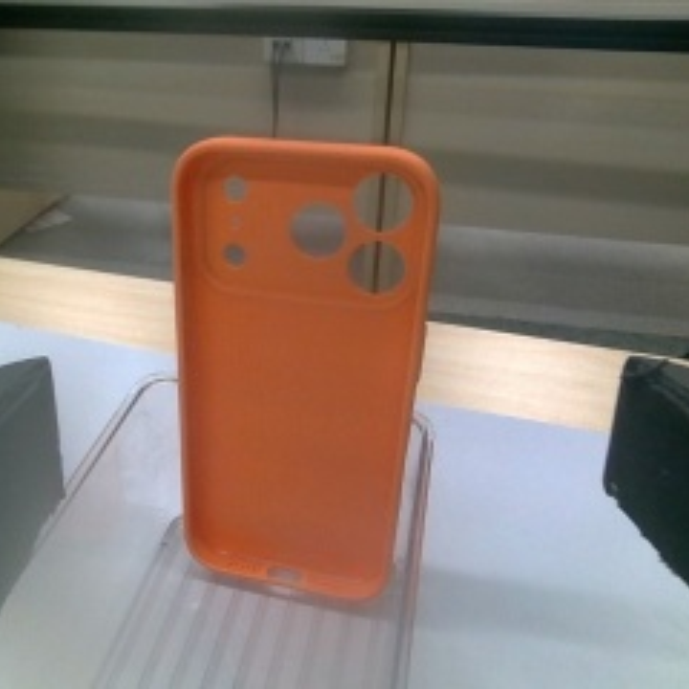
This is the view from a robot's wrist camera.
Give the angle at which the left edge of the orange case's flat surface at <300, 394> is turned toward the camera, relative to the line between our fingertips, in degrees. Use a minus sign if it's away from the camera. -14
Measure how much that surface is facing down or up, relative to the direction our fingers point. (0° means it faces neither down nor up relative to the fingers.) Down by 5°
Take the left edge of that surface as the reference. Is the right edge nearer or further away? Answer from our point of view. Nearer
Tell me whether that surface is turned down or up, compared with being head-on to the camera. Down
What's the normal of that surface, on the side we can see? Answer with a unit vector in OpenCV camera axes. [-0.14, 0.38, -0.91]
